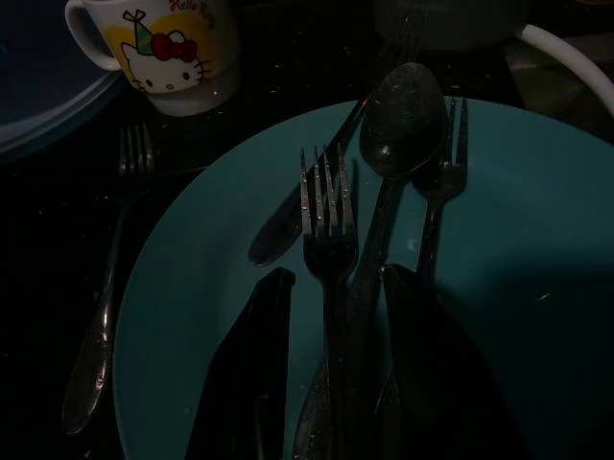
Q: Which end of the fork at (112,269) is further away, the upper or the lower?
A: upper
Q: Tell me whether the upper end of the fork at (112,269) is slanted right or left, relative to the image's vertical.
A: right
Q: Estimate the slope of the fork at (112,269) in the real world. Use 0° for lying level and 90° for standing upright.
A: 2°
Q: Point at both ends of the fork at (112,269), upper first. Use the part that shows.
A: (144,125) and (76,433)
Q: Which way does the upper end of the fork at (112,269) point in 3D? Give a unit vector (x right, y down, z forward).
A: [-0.12, -0.78, 0.61]
